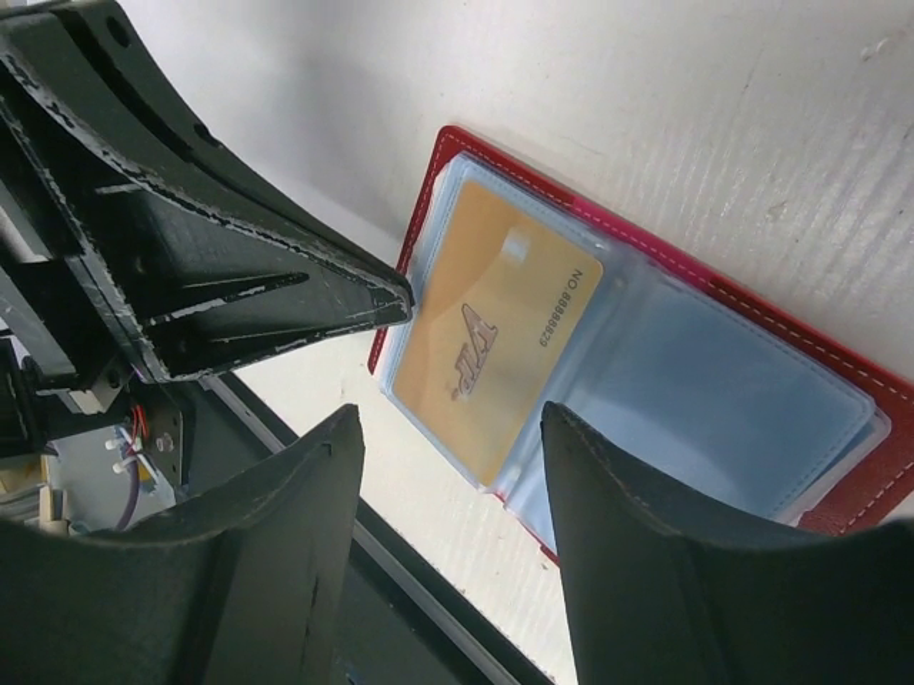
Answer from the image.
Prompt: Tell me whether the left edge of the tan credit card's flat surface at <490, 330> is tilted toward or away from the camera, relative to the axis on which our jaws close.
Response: Away from the camera

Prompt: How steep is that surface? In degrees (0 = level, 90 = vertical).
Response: 2°

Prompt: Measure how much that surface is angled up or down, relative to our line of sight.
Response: Down by 10°

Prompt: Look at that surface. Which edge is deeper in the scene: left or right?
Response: The left edge

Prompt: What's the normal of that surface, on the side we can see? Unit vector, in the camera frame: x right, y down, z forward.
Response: (-0.68, 0.14, -0.72)

